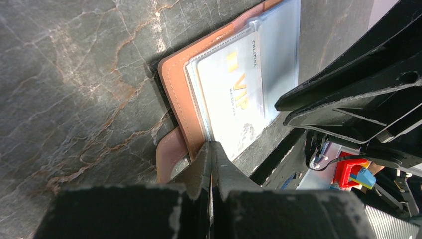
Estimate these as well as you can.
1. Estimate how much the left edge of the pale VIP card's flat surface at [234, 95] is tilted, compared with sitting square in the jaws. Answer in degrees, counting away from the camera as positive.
-46
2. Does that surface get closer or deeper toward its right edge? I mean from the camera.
Deeper.
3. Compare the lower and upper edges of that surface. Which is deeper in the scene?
Lower.
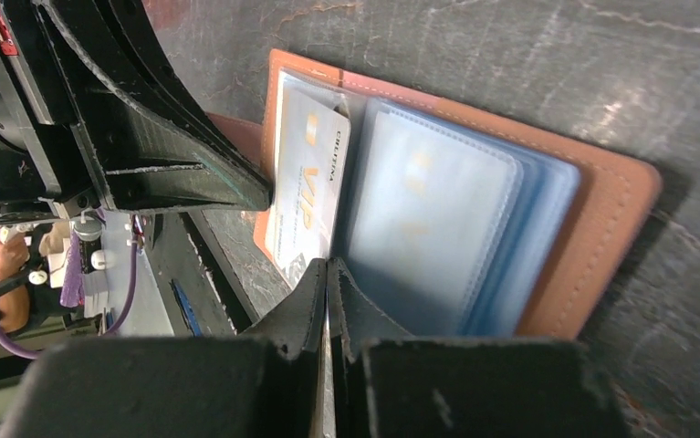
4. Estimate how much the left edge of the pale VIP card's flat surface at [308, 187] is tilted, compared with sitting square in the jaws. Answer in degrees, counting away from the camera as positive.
58
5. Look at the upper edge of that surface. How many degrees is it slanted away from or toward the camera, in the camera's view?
5° toward.
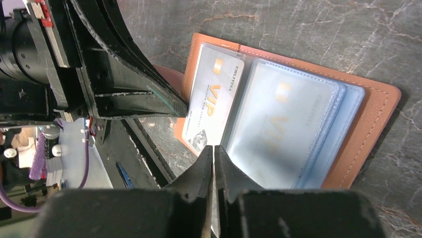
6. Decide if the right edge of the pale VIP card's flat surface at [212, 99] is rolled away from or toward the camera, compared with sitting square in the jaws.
Toward.
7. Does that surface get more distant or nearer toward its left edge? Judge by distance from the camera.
More distant.
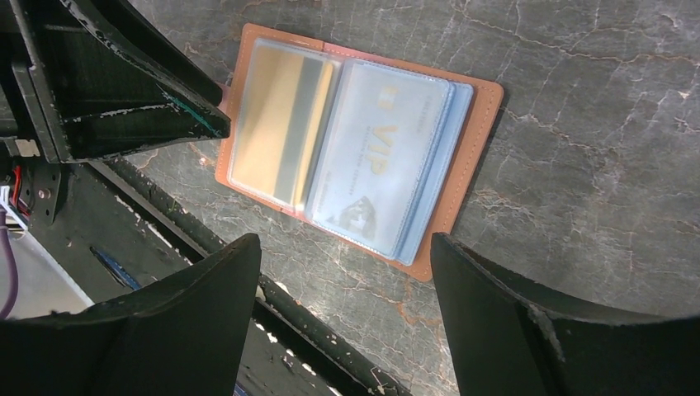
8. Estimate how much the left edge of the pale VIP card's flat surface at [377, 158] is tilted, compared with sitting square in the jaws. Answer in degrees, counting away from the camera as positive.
27
